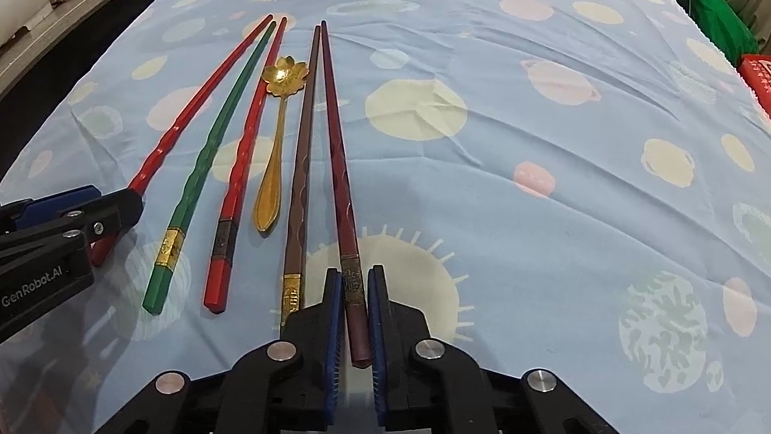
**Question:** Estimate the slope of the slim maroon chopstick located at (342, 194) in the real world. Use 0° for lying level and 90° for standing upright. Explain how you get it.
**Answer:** Ends: upper (323, 20); lower (363, 367)
Axis, lower to upper (right, down, forward): (-0.16, -0.81, 0.57)
Up: (-0.05, -0.55, -0.83)
Result: 1 degree

